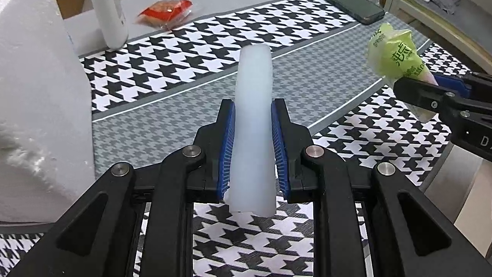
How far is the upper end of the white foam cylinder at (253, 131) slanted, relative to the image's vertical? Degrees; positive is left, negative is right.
-2
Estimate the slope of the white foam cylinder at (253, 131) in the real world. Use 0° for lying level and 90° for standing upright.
8 degrees.
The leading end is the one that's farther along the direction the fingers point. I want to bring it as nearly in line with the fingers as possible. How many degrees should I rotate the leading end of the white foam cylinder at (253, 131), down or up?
Turn it down by 30 degrees.
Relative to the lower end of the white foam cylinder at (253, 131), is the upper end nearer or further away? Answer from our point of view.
Further away.
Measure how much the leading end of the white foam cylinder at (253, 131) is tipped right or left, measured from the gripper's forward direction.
Right by 3 degrees.
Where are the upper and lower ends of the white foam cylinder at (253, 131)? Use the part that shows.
(256, 44) and (250, 216)
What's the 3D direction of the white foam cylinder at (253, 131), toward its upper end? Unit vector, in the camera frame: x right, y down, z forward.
[0.05, -0.93, 0.37]
